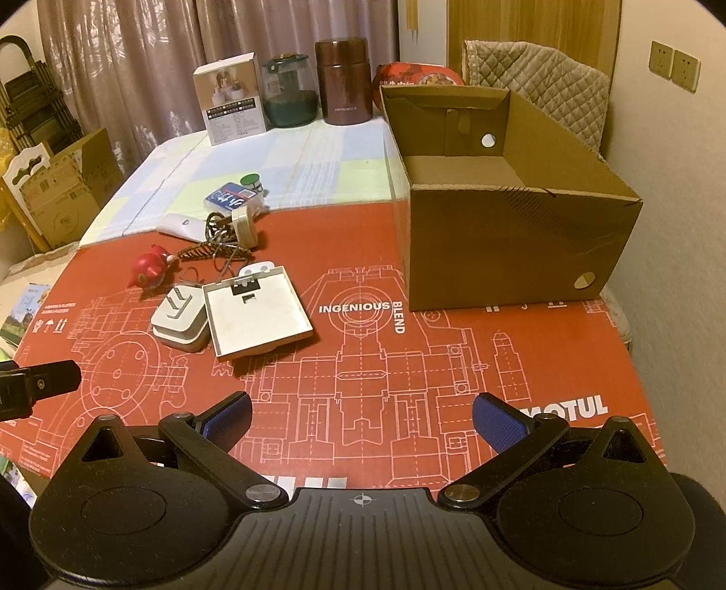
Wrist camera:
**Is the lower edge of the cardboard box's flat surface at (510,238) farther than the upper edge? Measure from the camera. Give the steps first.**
Normal (right, down, forward): x=0.01, y=0.74, z=-0.68
Result: Yep.

